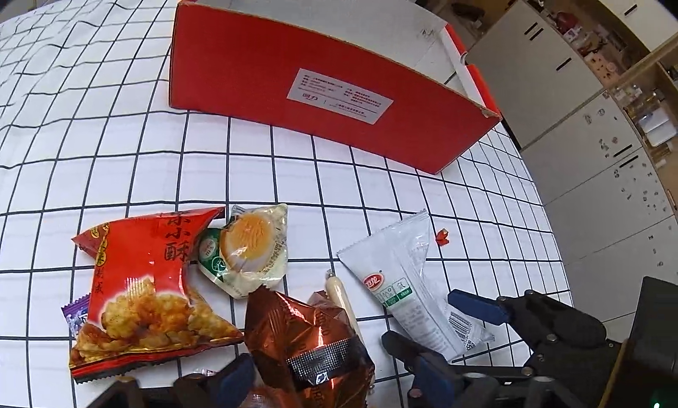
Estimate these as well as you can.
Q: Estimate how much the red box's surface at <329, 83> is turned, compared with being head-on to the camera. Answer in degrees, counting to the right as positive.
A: -3
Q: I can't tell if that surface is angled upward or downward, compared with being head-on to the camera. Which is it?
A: down
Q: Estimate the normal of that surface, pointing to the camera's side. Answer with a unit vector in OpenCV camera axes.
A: x=-0.03, y=0.87, z=-0.49
